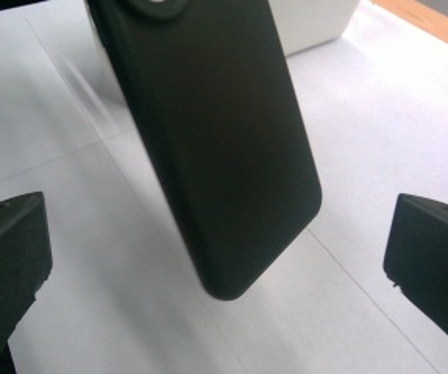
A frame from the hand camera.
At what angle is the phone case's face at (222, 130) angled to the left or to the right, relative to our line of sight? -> right by 43 degrees
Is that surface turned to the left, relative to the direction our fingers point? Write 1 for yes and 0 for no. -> 0
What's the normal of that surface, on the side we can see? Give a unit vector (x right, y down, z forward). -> x=0.68, y=0.04, z=-0.73
